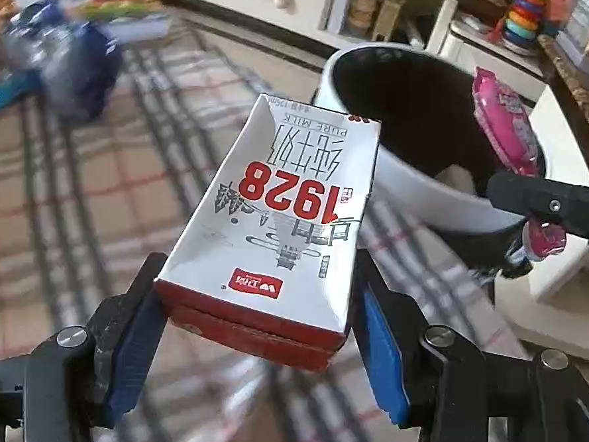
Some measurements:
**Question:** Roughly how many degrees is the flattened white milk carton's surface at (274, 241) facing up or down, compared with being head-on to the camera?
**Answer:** Up by 35°

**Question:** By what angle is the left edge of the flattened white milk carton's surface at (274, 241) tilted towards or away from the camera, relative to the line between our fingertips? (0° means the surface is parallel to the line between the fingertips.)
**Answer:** Towards the camera by 2°

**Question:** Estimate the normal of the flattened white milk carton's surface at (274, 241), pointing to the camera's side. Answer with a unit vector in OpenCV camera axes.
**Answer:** x=0.12, y=-0.61, z=-0.78

